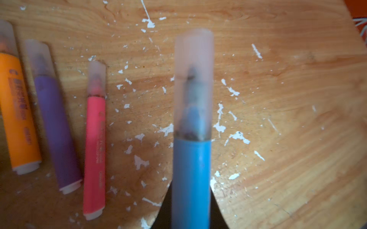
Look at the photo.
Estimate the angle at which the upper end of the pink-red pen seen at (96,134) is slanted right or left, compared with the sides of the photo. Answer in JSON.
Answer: {"direction": "right", "degrees": 1}
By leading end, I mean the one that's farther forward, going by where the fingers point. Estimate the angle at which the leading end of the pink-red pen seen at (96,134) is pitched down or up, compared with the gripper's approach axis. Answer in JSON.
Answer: {"direction": "up", "degrees": 52}
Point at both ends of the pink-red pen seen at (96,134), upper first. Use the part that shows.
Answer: (97,61) and (94,218)
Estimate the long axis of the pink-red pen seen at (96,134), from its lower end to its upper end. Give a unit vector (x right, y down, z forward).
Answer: x=-0.10, y=-0.98, z=0.16
